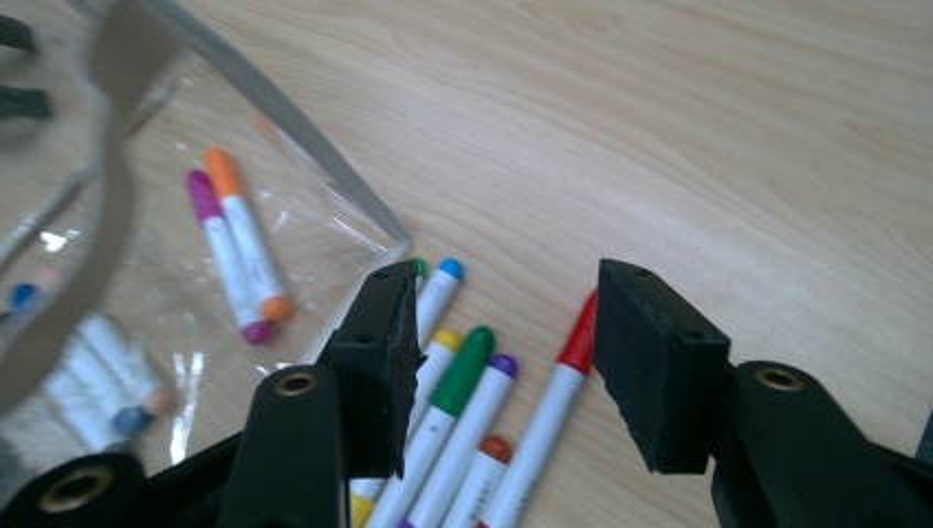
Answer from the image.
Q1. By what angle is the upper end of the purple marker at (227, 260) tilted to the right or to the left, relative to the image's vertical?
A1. 21° to the left

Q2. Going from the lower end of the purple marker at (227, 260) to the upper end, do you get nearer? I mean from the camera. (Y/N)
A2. N

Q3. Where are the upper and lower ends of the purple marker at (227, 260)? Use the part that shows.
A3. (193, 170) and (259, 344)

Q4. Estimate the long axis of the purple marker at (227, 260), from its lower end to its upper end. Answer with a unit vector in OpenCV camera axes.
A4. x=-0.49, y=-0.78, z=0.38

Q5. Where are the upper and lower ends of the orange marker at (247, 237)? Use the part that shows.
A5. (213, 148) and (280, 320)

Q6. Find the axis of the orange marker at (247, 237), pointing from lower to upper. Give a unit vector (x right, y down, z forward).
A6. x=-0.48, y=-0.79, z=0.39

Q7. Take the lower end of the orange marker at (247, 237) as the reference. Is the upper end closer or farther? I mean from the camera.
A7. farther

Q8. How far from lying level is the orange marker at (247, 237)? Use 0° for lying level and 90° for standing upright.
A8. 0°

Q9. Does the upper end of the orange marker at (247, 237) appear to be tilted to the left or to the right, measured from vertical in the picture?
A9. to the left

